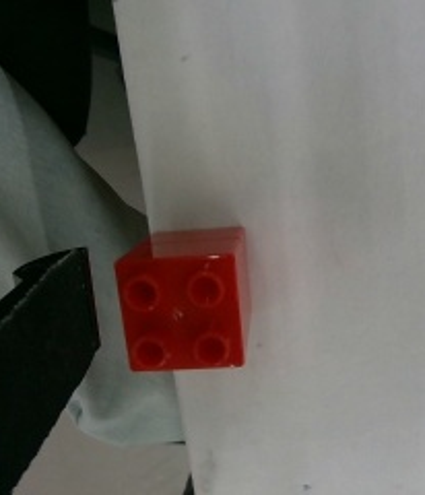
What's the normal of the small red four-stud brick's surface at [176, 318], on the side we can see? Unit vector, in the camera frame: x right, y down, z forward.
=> (-0.11, 0.19, -0.98)
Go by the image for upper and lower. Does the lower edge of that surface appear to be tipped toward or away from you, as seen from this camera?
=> away from me
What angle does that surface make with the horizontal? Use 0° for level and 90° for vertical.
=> 2°
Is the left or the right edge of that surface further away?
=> the left edge
